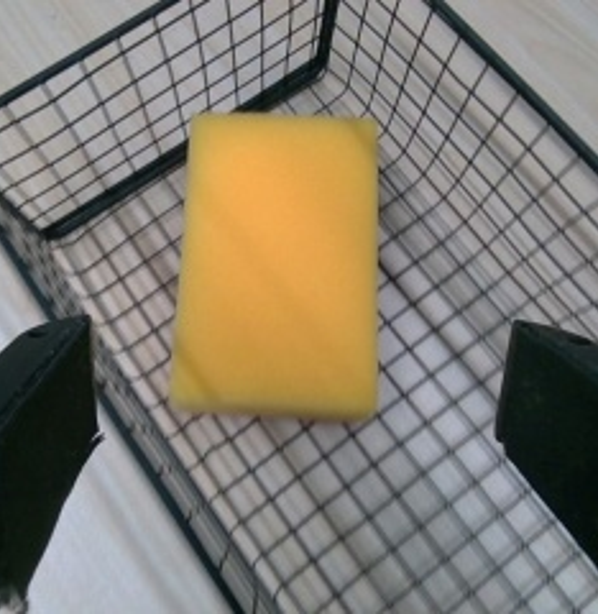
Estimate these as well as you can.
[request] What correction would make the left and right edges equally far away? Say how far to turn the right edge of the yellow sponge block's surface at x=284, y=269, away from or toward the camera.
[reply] turn it 3 deg toward the camera
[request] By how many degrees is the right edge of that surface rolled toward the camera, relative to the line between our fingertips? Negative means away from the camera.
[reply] 2
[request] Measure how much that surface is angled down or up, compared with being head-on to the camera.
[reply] 17 deg up
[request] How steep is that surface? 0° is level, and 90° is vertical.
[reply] 3 deg
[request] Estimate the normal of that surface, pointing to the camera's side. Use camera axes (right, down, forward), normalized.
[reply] x=0.08, y=-0.22, z=-0.97
